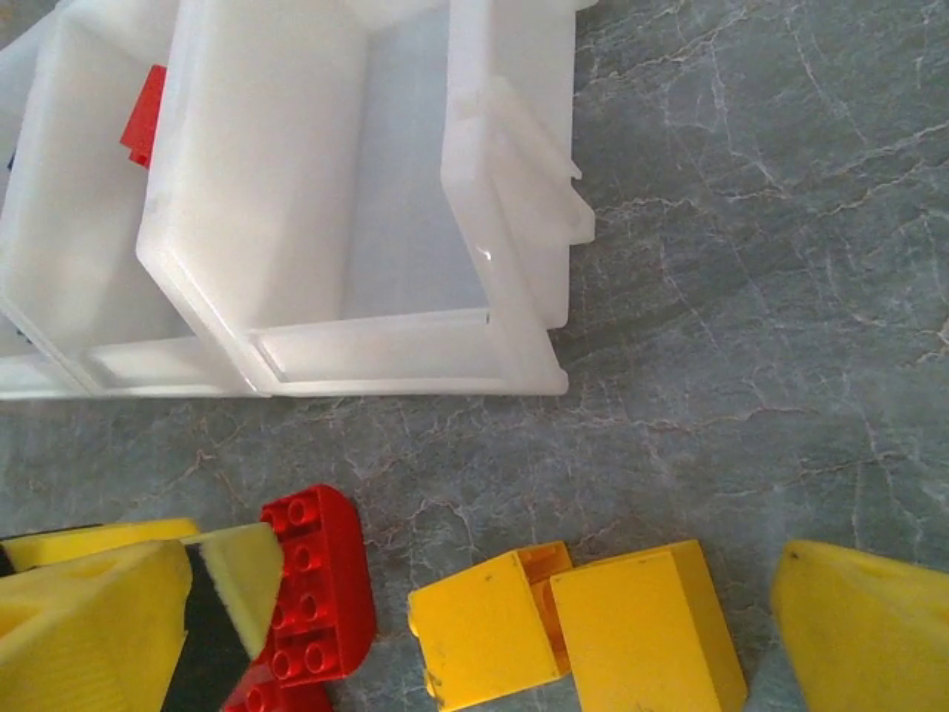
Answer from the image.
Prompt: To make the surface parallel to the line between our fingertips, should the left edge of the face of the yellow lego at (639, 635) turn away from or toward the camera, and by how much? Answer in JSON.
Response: {"turn": "toward", "degrees": 30}

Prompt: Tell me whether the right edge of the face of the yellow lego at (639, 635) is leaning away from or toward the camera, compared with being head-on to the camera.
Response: Toward.

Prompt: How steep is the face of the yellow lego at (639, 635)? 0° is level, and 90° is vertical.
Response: 1°.

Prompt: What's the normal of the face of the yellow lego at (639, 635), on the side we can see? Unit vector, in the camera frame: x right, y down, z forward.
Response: x=-0.50, y=-0.19, z=-0.84

